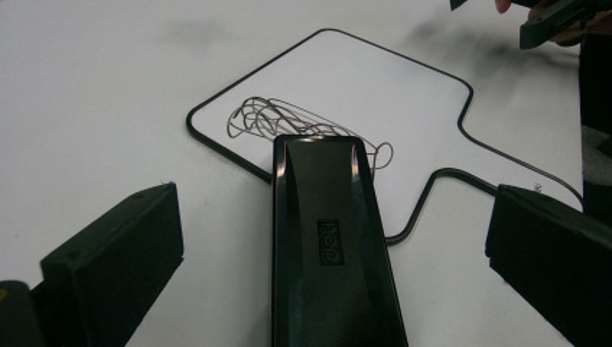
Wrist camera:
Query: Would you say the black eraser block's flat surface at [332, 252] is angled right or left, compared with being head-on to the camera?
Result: right
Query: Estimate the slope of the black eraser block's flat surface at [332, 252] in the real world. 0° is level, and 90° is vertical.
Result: 2 degrees
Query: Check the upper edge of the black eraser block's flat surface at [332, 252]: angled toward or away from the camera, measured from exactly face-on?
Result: away
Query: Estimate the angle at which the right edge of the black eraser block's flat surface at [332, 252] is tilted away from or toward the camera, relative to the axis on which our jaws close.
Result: away by 7 degrees
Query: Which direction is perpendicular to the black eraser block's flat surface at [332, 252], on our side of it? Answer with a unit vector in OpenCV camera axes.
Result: [0.12, -0.62, -0.77]
